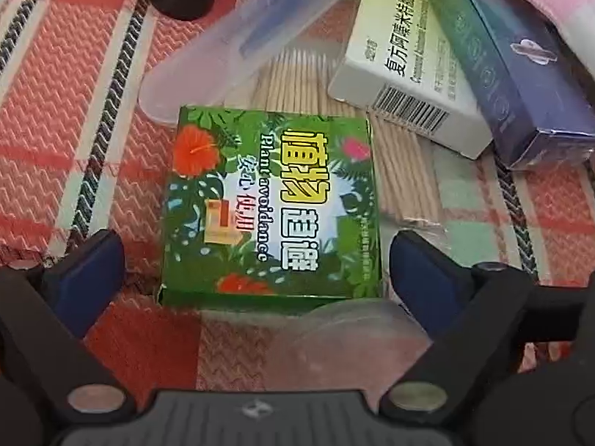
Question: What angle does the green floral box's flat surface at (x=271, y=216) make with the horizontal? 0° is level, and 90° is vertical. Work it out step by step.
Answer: Normal (right, down, forward): x=0.18, y=-0.38, z=-0.91
Up: x=0.22, y=-0.48, z=-0.85
Result: 7°

